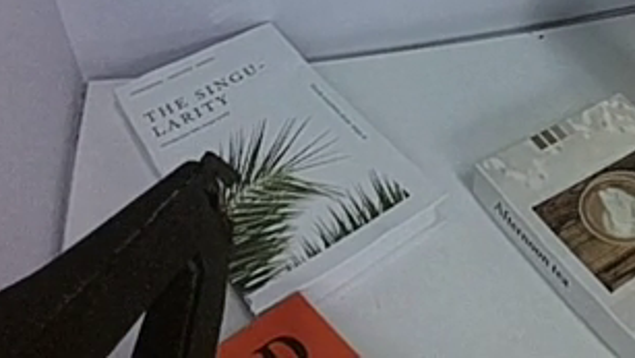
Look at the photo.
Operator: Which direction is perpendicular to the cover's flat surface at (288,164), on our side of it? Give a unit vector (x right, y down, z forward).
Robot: x=-0.12, y=-0.60, z=-0.79
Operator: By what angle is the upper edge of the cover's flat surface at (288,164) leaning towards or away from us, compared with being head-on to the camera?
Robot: Away from us by 39 degrees
